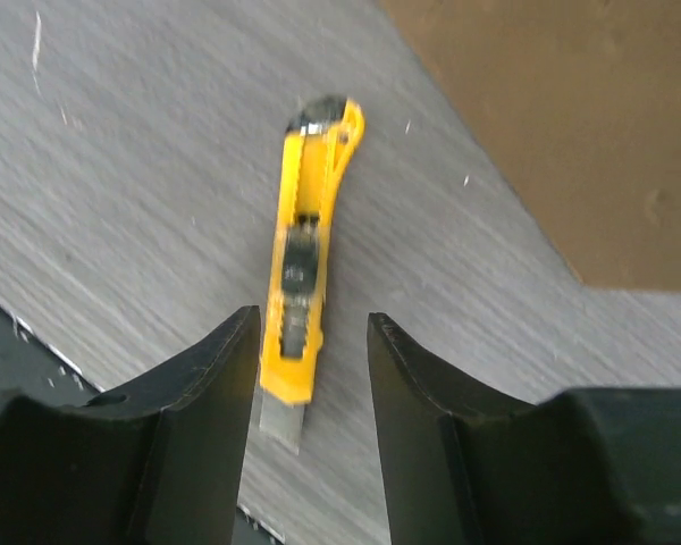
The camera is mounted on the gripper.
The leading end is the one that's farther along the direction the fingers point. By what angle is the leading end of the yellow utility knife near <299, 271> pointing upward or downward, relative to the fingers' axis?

38° upward

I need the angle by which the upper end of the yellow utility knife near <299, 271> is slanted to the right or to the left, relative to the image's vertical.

7° to the right

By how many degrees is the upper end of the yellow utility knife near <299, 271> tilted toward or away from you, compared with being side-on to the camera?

2° away from me

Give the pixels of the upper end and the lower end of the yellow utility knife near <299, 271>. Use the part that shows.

<321, 93> and <278, 449>

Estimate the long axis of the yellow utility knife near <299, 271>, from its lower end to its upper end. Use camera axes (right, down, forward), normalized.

x=0.12, y=-0.99, z=0.03

